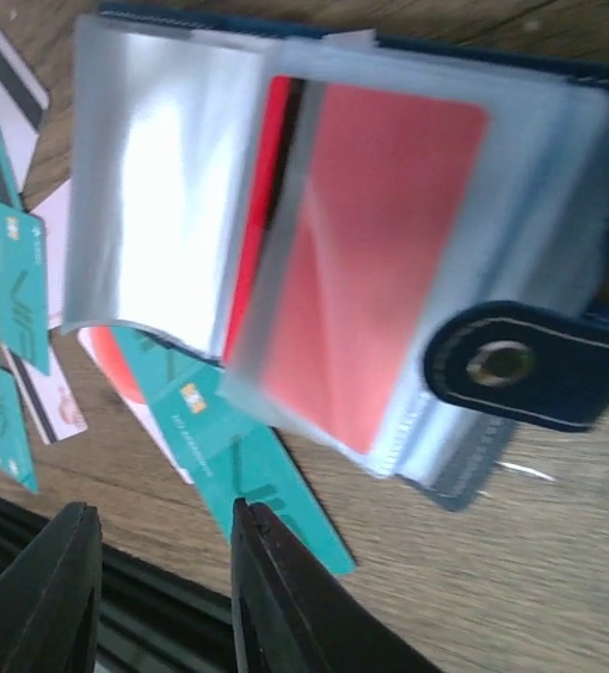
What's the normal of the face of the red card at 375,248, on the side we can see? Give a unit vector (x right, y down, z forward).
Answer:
(-0.51, 0.28, -0.81)
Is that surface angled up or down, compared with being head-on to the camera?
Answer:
down
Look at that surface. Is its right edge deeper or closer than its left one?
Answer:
closer
